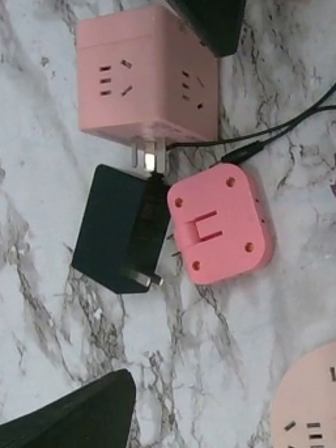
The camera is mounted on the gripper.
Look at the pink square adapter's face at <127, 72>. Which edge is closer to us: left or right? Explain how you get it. Normal (right, down, forward): (-0.59, -0.07, -0.80)
Result: the right edge
